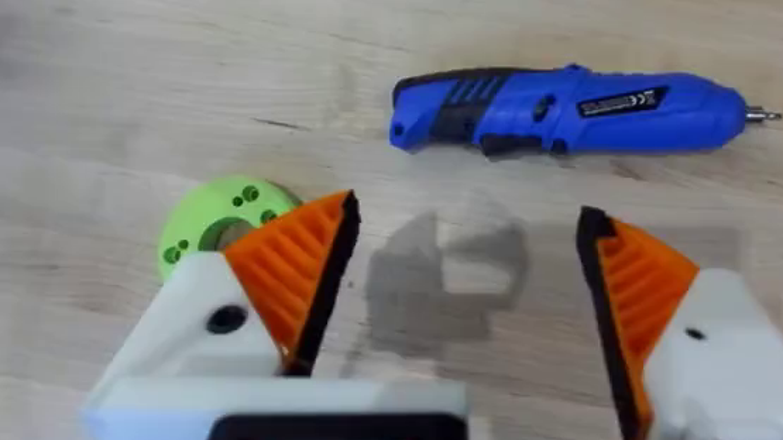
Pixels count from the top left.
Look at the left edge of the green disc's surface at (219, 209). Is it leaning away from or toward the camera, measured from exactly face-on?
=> Away
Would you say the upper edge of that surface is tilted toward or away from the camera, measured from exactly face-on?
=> Away
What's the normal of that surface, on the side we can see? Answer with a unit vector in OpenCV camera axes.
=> [-0.19, -0.13, -0.97]
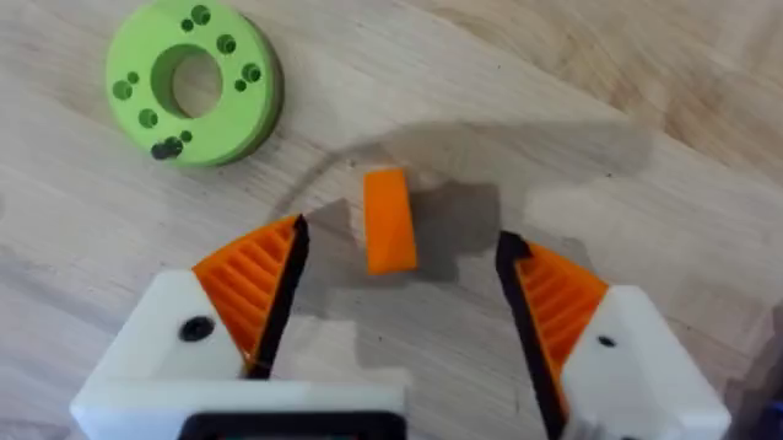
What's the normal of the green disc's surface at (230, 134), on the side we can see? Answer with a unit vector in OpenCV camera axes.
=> [-0.02, 0.13, -0.99]
